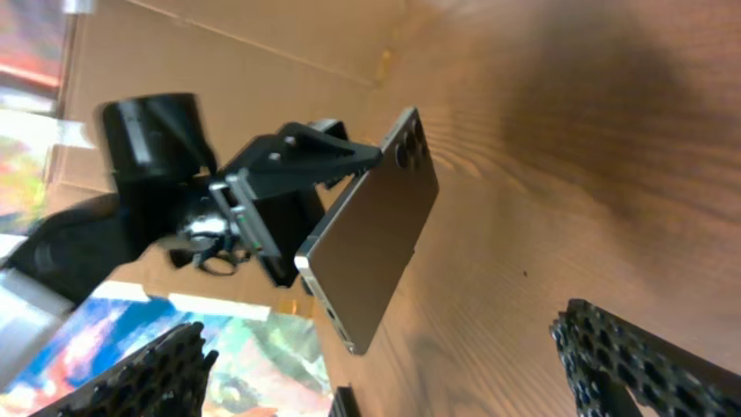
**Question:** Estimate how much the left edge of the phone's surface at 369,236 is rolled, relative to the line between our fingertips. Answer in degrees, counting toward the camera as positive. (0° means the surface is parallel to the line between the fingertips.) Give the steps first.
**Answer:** Normal (right, down, forward): x=0.87, y=0.00, z=-0.50
Line between the fingertips: x=1.00, y=0.01, z=0.00
Result: 60

